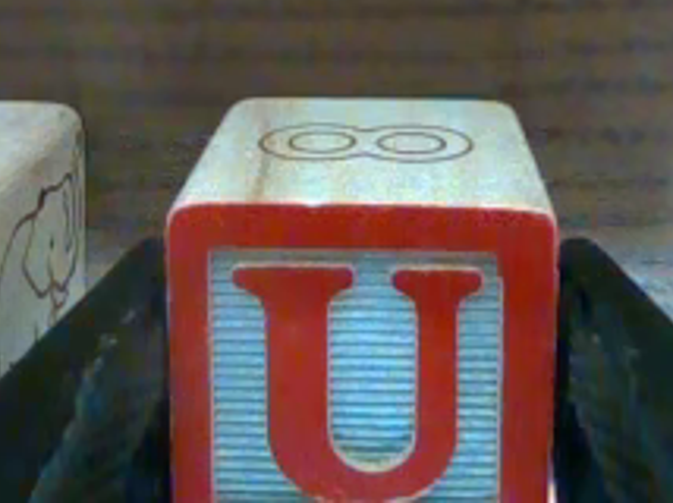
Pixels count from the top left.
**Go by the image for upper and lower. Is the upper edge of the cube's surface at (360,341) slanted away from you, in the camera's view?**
no

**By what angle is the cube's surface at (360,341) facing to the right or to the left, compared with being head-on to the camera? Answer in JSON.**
{"direction": "left", "degrees": 2}

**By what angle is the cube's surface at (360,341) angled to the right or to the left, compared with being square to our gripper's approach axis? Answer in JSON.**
{"direction": "left", "degrees": 2}

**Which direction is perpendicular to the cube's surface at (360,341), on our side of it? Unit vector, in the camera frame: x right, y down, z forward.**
x=-0.05, y=0.37, z=-0.93

